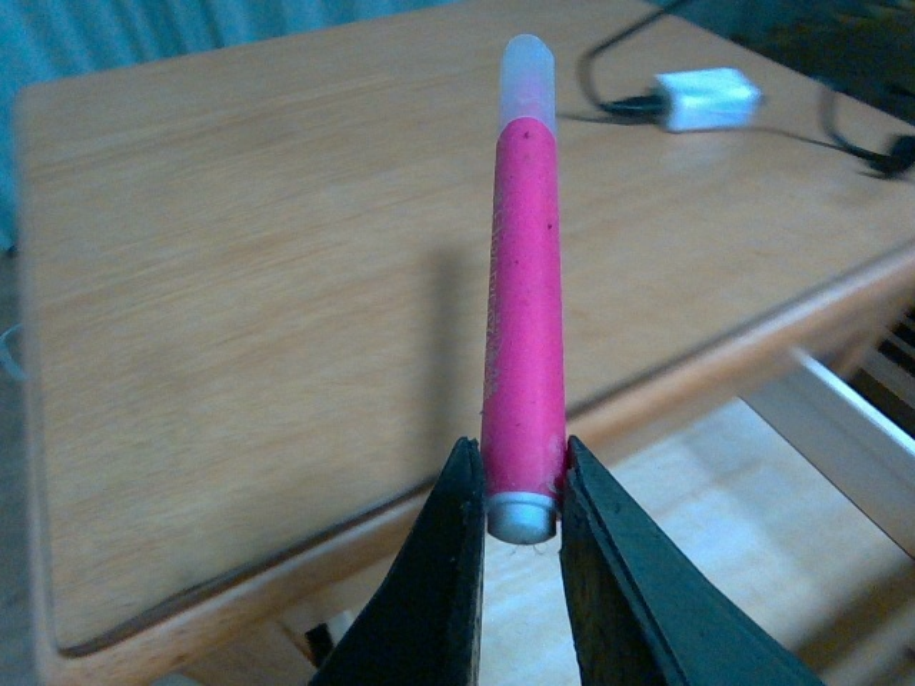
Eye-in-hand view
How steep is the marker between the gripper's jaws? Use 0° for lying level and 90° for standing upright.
10°.
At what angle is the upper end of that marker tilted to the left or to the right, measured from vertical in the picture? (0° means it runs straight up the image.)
0°.
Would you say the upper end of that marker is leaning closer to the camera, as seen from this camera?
No.
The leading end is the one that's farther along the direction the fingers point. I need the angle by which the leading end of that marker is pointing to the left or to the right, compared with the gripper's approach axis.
Right by 3°.
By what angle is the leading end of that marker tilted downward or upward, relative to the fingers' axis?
Up by 28°.
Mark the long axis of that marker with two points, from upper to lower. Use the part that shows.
<524, 35> and <525, 544>
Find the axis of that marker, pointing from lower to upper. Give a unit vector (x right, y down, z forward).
x=0.06, y=-0.84, z=0.54
